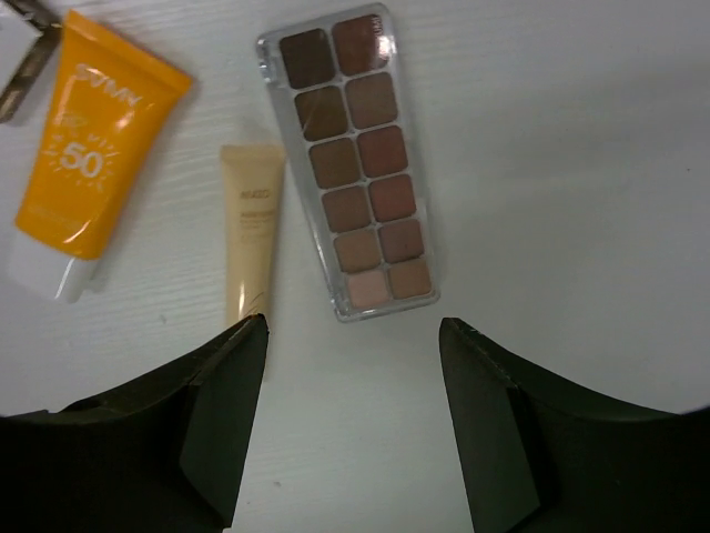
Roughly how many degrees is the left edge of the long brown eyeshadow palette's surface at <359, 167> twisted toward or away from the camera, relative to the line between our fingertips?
Toward by 2 degrees.
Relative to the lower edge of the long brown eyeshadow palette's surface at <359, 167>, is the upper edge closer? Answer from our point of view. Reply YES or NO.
YES
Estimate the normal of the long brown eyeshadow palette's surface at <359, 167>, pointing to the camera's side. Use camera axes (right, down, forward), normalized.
(0.03, 0.44, -0.90)
